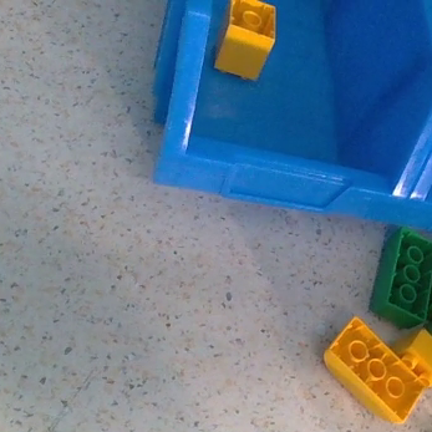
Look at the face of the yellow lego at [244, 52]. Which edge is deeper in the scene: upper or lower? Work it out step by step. Normal (right, down, forward): [-0.05, 0.86, -0.51]
Result: lower
